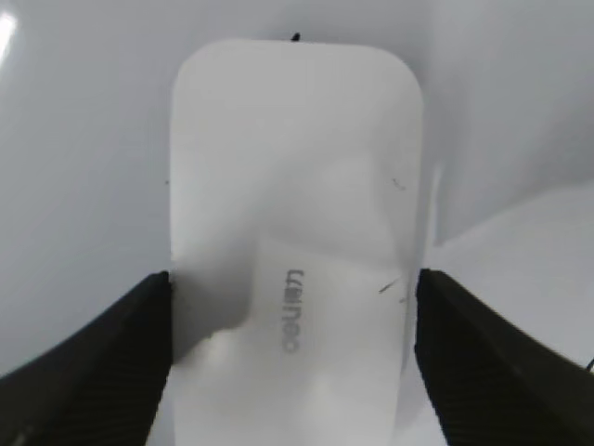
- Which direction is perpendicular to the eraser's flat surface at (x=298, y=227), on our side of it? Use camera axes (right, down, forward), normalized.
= x=0.04, y=0.20, z=-0.98
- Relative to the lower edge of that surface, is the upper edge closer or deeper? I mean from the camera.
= closer
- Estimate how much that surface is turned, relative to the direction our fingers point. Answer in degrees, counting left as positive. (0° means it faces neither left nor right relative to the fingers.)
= -1
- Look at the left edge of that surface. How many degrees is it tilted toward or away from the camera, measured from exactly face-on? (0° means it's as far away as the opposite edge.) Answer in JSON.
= {"direction": "toward", "degrees": 3}
